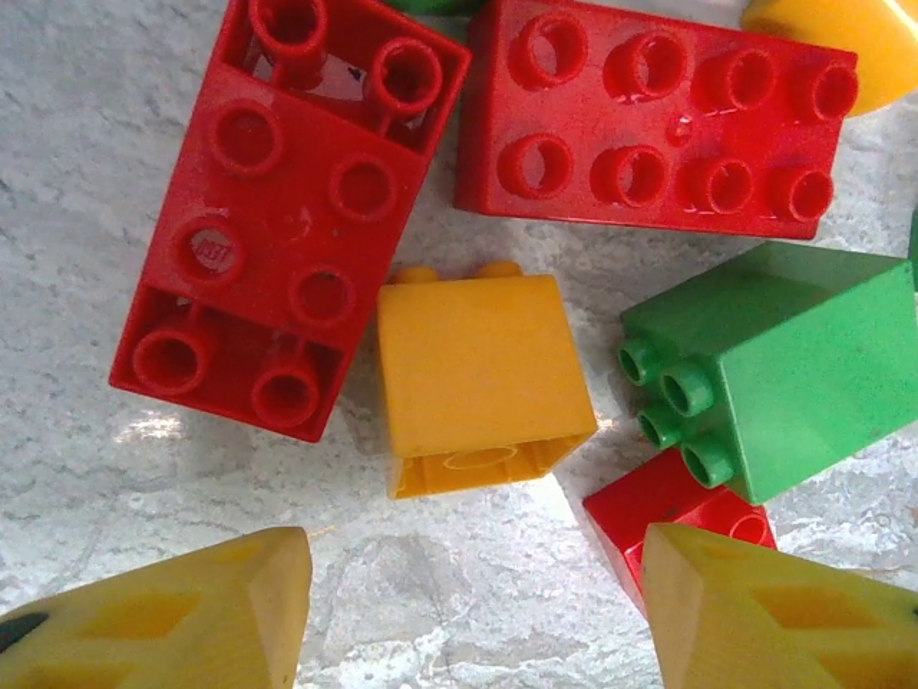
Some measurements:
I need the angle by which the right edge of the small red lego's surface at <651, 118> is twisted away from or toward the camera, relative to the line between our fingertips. away by 14°
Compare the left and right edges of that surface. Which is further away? right
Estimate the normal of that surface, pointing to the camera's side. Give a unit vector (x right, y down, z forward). [0.22, 0.28, -0.93]
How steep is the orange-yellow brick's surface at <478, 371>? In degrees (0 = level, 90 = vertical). 40°
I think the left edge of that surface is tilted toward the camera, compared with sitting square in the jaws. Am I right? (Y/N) Y
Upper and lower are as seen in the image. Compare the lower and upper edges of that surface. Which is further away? upper
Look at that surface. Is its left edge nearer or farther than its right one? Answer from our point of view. nearer
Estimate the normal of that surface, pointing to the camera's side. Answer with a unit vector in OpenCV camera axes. [0.14, -0.40, -0.90]
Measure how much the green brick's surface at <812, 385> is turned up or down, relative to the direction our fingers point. up by 10°
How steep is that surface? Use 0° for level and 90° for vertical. 2°
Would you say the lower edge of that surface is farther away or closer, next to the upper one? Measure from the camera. farther away
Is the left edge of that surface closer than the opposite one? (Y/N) Y
